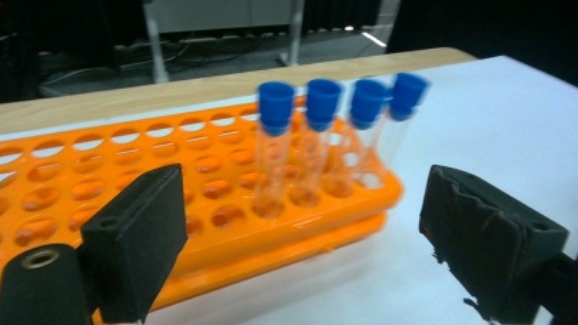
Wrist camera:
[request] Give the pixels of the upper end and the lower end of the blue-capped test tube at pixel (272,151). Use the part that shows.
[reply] (278,82) and (267,218)
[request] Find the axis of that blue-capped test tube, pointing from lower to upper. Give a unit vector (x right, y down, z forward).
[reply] x=0.10, y=-0.70, z=-0.71
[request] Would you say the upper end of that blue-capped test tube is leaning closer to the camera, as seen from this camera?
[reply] Yes
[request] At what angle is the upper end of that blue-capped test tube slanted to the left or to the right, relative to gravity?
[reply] To the left by 1°
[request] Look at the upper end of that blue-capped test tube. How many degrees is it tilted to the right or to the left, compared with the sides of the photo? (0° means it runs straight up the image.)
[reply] To the right by 5°
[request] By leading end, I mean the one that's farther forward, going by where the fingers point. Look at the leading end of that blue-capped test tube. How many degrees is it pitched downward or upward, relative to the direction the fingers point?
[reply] Downward by 61°
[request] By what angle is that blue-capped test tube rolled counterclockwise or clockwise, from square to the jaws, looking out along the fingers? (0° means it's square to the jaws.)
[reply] Clockwise by 4°
